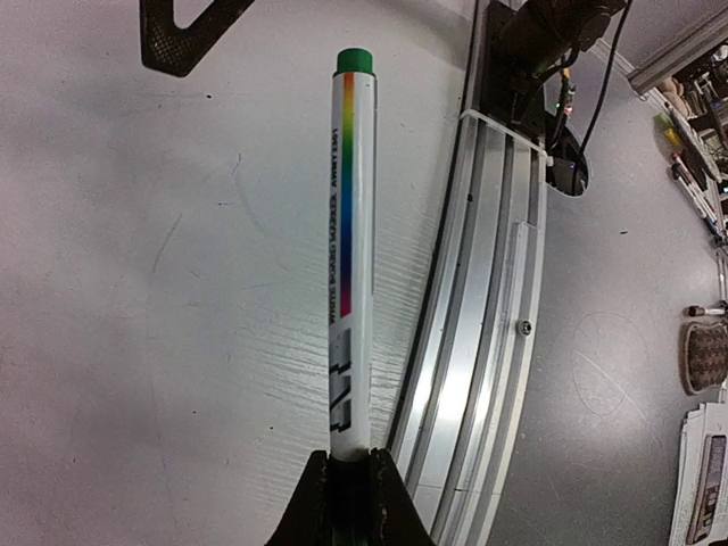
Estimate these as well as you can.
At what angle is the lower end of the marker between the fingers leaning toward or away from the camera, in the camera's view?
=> 0°
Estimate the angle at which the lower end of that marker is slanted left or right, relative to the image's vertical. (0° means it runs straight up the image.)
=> 1° left
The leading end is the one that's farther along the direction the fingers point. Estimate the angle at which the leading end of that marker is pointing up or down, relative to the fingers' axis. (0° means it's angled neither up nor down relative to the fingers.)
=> 66° up
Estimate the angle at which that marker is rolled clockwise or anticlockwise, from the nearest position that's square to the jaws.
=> 1° clockwise
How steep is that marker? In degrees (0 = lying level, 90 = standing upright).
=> 17°
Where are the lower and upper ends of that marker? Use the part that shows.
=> (x=348, y=462) and (x=354, y=49)
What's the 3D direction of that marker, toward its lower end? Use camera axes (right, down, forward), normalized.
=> x=-0.02, y=1.00, z=0.04
